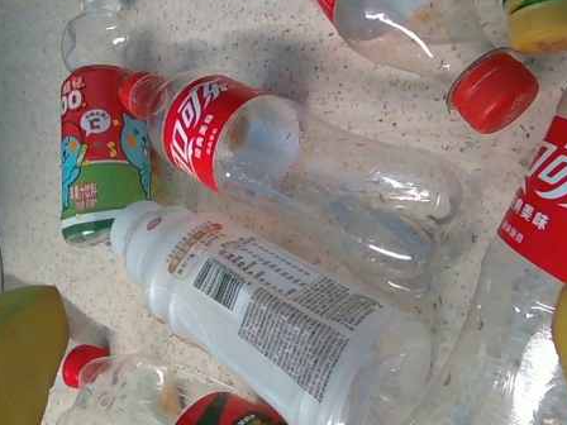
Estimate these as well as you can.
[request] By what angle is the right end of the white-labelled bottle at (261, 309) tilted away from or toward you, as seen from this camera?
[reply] Toward by 38 degrees.
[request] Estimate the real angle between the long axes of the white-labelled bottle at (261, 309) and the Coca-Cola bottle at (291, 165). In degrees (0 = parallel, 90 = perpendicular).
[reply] 7 degrees.
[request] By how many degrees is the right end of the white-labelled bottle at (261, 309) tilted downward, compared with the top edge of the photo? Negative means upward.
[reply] 33
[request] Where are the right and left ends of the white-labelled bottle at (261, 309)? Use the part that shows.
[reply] (417, 409) and (118, 216)
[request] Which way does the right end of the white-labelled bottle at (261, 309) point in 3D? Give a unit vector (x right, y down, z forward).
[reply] (0.73, 0.33, -0.60)
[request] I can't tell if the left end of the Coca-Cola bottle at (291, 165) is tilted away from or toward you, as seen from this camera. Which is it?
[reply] Away.
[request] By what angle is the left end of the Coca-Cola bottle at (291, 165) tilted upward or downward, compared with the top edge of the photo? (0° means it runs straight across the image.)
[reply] Up by 27 degrees.
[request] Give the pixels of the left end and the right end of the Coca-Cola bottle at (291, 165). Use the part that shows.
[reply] (124, 81) and (461, 250)
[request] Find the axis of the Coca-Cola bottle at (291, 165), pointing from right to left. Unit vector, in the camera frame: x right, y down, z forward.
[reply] (-0.74, -0.42, 0.53)
